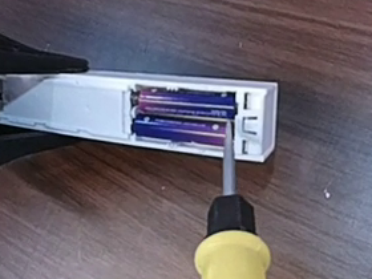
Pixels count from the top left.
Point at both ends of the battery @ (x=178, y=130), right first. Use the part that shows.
(x=225, y=135) and (x=132, y=124)
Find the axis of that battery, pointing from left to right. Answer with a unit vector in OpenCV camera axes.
x=0.93, y=0.12, z=-0.35
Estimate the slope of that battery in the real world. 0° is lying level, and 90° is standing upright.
0 degrees
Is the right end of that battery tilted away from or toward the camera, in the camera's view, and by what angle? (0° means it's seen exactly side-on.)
22 degrees toward the camera
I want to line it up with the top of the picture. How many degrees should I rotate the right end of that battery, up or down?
turn it 7 degrees up
